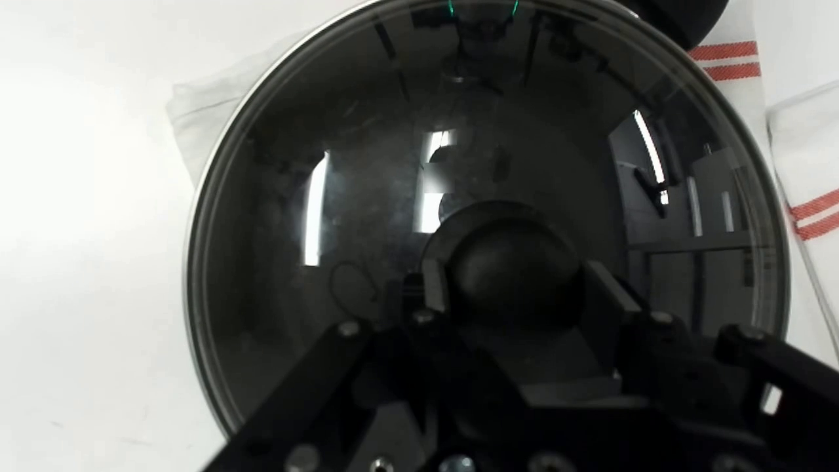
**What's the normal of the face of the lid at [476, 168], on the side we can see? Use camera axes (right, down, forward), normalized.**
[0.02, 0.06, -1.00]

